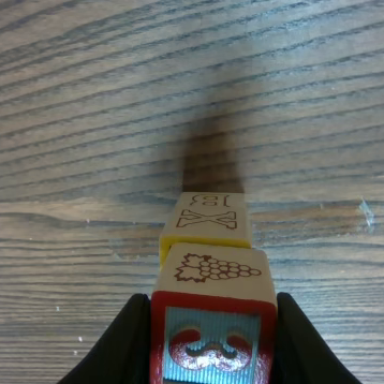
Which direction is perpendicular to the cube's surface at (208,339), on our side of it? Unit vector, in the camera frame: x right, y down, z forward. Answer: x=-0.11, y=0.03, z=-0.99
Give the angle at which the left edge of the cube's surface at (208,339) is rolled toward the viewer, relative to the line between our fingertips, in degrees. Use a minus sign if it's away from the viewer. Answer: -5
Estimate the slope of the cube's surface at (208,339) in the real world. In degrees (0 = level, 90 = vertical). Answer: 14°.
